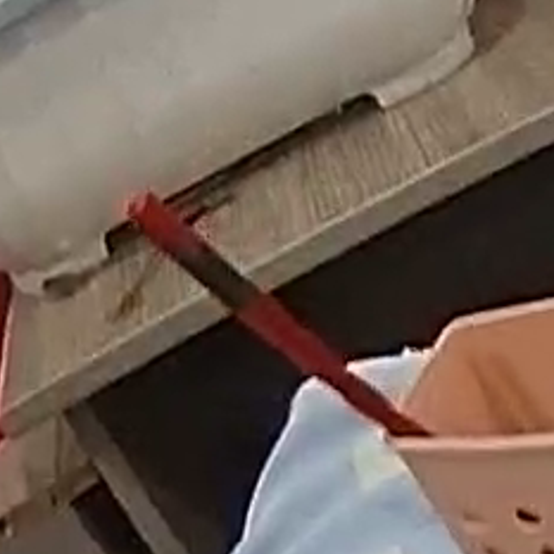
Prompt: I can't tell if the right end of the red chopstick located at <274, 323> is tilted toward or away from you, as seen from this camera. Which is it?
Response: Away

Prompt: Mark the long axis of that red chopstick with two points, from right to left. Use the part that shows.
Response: <420, 442> and <133, 200>

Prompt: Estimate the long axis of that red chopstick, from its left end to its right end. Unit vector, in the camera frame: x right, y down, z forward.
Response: x=0.72, y=0.59, z=0.36

